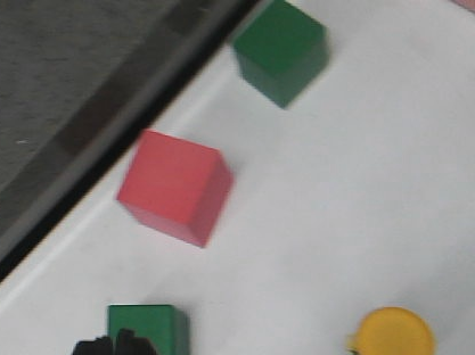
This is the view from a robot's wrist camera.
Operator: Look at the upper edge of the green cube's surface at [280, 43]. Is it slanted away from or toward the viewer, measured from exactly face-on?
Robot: away
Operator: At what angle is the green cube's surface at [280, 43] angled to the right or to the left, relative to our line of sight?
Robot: 8 deg left
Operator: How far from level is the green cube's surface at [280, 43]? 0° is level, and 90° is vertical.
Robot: 3 deg
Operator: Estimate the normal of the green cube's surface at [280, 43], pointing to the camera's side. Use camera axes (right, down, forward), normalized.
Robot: [-0.17, -0.32, -0.93]
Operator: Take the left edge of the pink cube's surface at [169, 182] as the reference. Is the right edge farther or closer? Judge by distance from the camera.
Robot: closer
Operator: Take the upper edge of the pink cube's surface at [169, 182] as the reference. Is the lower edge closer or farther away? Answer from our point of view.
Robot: closer
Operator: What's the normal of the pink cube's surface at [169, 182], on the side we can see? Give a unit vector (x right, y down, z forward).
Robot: [-0.17, -0.35, -0.92]
